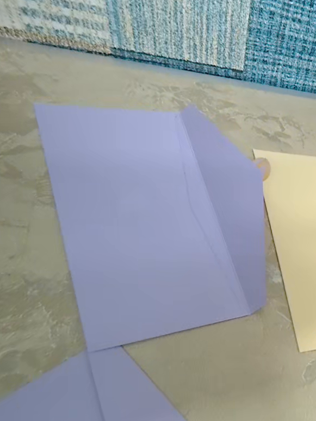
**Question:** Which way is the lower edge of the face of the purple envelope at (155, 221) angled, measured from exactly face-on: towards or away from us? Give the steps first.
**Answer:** Normal (right, down, forward): (-0.03, -0.62, -0.78)
Result: towards

